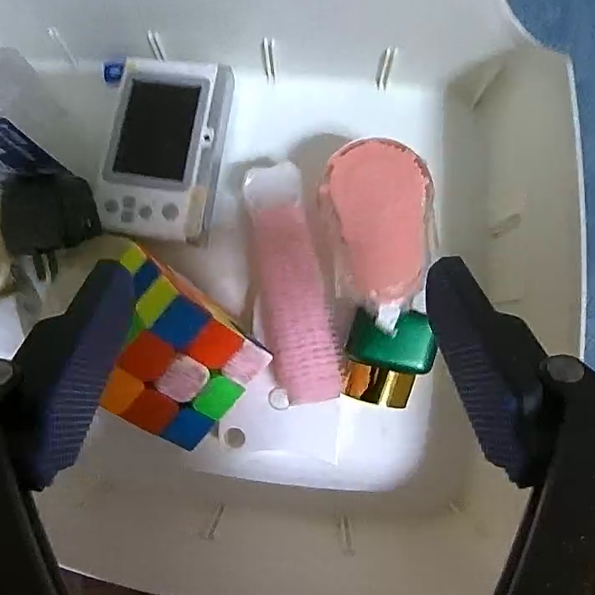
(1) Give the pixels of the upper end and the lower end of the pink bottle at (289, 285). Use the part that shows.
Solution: (266, 165) and (312, 403)
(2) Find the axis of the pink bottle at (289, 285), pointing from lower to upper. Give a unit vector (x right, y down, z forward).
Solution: [-0.19, -0.95, 0.23]
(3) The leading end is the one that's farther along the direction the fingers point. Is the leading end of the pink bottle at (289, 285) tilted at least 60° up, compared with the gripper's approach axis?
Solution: nope
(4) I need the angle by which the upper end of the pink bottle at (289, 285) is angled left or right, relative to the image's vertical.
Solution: left by 11°
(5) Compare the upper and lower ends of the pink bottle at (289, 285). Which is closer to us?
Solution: lower
